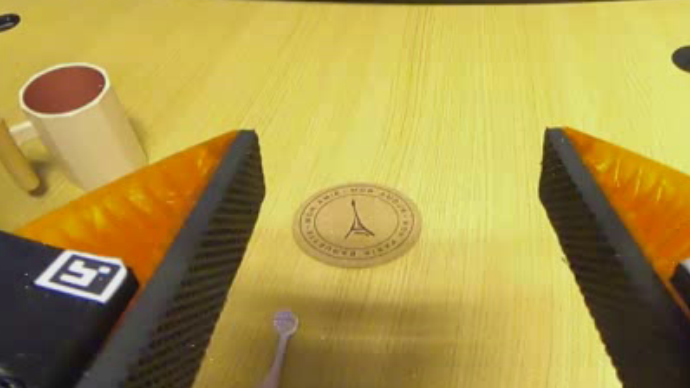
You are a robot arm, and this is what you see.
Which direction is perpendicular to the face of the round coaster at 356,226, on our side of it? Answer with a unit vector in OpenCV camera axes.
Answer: x=-0.08, y=-0.60, z=-0.80
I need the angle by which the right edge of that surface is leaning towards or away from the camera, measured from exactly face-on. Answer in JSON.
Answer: {"direction": "towards", "degrees": 5}
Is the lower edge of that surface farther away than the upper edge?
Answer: No
